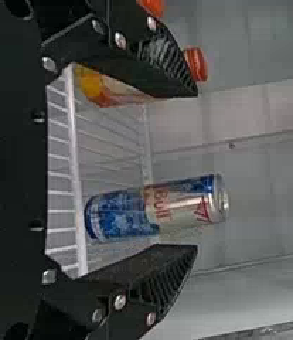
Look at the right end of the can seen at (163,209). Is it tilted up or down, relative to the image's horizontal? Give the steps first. Ends: right (228,197); left (85,222)
Result: up
